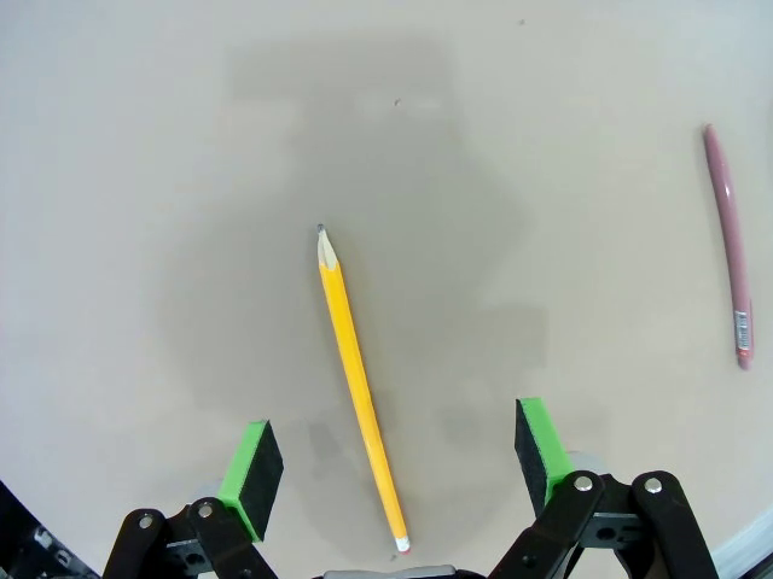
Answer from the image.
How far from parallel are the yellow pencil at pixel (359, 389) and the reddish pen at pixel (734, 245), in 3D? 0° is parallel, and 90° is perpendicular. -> 18°
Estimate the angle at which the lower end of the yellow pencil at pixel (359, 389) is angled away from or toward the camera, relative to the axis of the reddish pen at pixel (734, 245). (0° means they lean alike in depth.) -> 6° away from the camera
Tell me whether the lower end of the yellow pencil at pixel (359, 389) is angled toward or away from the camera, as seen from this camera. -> away from the camera
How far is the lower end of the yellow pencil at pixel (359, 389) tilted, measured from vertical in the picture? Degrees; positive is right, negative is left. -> 14
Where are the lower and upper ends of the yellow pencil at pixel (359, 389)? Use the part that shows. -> (404, 552) and (319, 225)
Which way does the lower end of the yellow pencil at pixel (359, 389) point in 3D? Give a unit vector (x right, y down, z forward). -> [0.18, 0.92, 0.35]
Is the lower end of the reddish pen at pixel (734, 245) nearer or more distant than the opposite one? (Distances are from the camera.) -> more distant
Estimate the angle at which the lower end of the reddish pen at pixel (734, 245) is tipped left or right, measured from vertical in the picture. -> 9° right
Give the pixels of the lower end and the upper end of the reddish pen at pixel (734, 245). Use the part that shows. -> (745, 368) and (706, 125)
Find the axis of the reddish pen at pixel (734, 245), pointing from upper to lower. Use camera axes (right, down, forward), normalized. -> [0.48, 0.83, 0.31]
